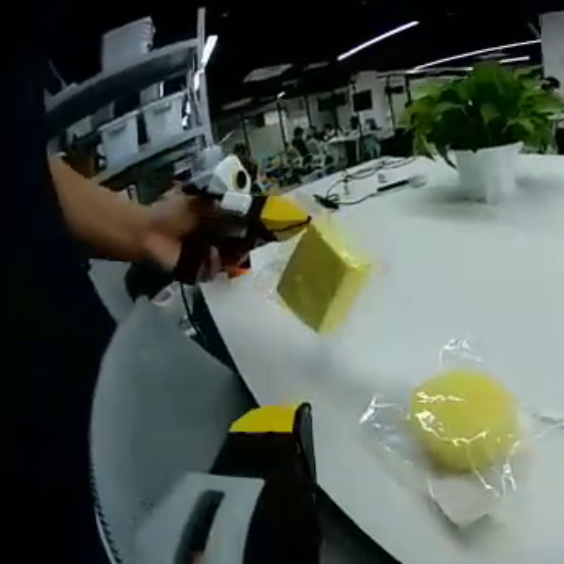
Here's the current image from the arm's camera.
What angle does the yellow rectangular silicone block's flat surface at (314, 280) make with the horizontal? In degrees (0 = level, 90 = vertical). 61°
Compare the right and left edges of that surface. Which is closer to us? the right edge
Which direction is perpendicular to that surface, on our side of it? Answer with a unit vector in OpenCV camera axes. [-0.76, 0.04, -0.64]
